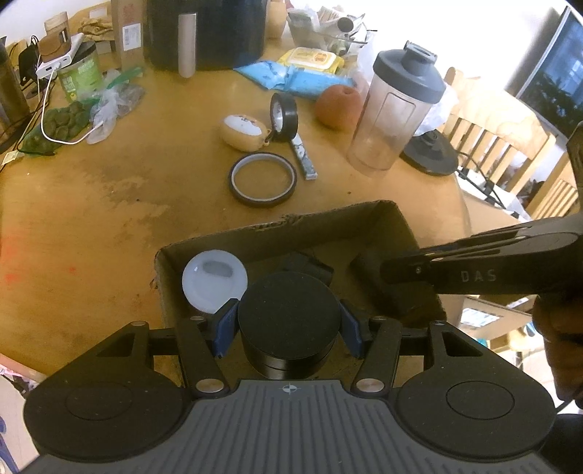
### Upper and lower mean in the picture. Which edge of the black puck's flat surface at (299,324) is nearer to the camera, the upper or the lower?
Lower.

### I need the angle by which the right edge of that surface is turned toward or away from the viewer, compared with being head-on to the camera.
6° away.

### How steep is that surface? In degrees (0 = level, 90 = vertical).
18°.

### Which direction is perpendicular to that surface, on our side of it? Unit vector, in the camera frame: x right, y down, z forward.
[0.07, -0.71, -0.70]

